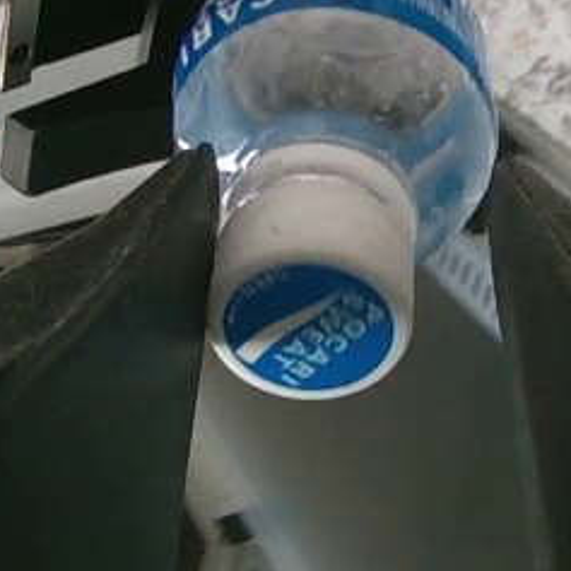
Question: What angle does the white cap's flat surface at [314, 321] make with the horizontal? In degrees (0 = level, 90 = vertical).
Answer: 55 degrees

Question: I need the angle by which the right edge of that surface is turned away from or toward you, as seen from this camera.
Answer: toward me by 6 degrees

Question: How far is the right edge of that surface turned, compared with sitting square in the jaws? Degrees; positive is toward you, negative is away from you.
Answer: 2

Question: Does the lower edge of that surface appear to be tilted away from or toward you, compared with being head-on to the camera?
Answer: away from me

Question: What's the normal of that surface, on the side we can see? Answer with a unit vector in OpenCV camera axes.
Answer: [-0.10, 0.60, -0.79]

